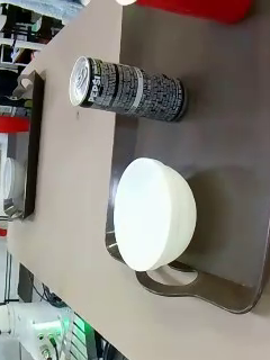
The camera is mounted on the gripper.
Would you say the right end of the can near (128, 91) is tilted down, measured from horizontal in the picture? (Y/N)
Y
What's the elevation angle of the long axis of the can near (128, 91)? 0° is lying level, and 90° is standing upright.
88°.
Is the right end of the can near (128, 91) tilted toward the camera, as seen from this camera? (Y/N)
N
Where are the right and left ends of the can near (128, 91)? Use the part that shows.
(186, 105) and (70, 79)
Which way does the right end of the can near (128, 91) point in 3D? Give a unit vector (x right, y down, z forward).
x=0.87, y=0.11, z=0.48
